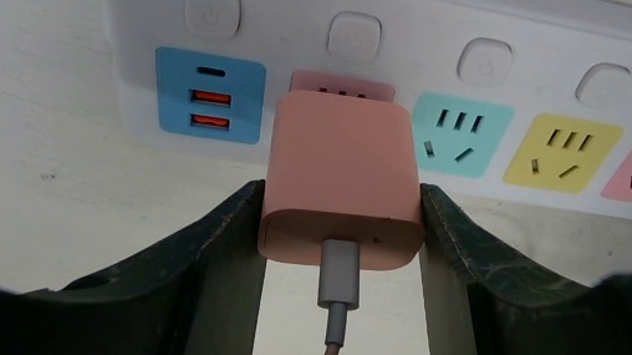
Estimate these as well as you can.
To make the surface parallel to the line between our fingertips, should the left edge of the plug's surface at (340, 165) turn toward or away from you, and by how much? turn it away from me by 10 degrees
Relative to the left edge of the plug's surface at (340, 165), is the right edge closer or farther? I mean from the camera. farther
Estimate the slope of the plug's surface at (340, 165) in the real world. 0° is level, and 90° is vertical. 81 degrees
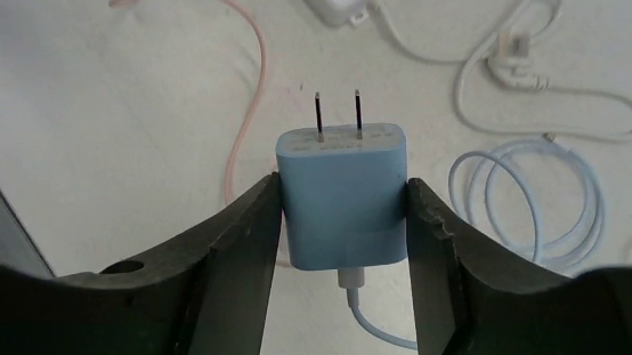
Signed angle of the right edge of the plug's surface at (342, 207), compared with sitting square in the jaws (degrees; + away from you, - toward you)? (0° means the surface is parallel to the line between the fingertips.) 4
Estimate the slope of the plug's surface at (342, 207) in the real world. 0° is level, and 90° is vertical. 32 degrees
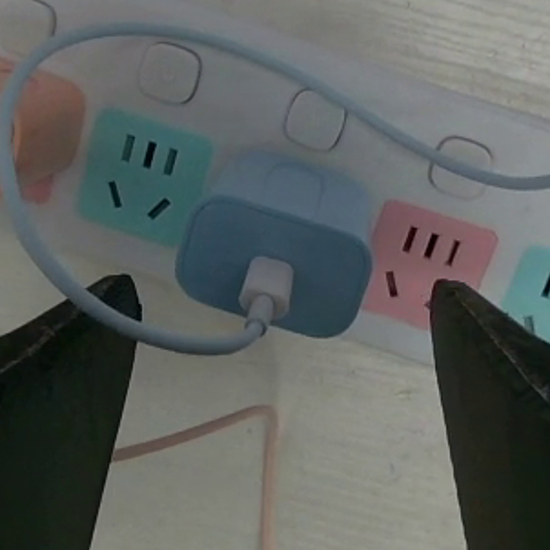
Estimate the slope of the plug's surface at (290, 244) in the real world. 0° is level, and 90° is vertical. 2 degrees
